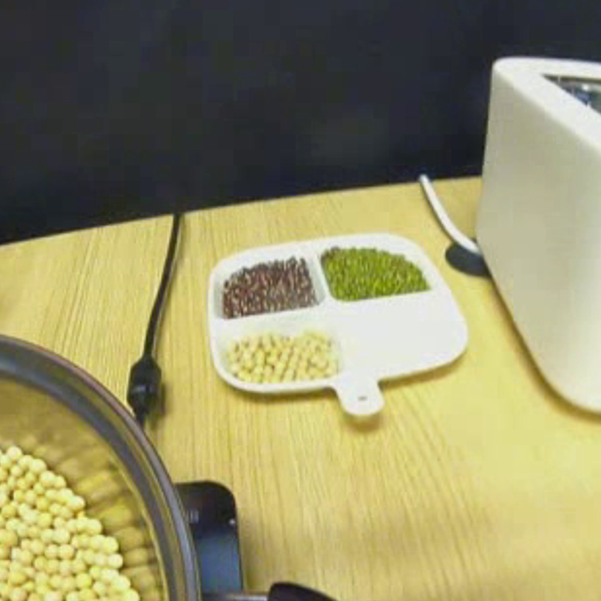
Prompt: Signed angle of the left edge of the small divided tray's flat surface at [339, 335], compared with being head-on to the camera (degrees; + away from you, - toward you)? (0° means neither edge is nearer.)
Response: 7

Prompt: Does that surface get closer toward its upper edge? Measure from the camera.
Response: No.

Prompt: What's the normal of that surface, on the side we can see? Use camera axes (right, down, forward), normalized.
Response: [-0.12, -0.80, -0.59]

